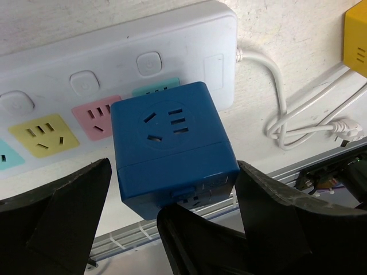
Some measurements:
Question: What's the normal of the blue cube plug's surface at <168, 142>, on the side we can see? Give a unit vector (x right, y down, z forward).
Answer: (-0.06, -0.51, -0.86)

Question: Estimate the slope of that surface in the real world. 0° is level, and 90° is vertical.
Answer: 78 degrees

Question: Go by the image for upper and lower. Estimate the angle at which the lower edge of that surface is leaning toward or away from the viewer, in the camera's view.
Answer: Toward the viewer by 30 degrees

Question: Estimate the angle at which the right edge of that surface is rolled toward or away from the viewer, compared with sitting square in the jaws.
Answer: Toward the viewer by 4 degrees

